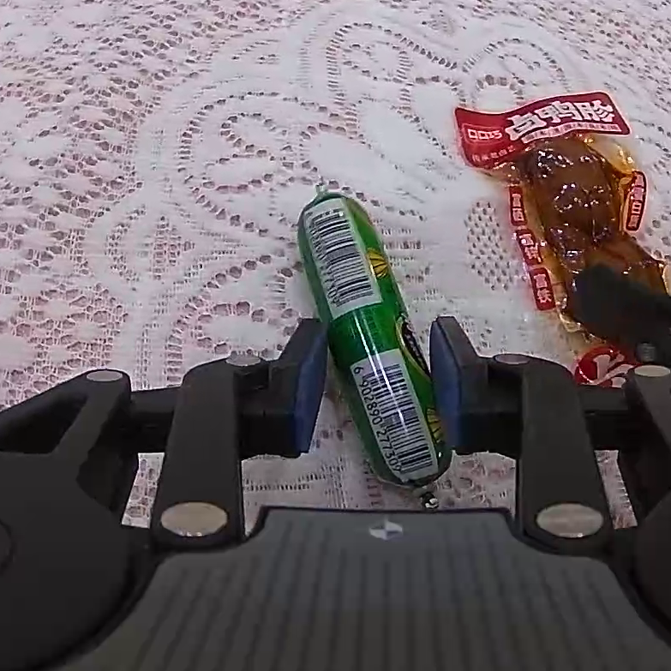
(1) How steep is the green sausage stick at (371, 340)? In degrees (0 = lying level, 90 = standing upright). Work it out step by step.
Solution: Ends: lower (423, 486); upper (322, 193)
Axis, upper to lower (right, down, forward): [0.27, 0.89, -0.37]
Up: [0.16, -0.39, -0.91]
Result: 2 degrees
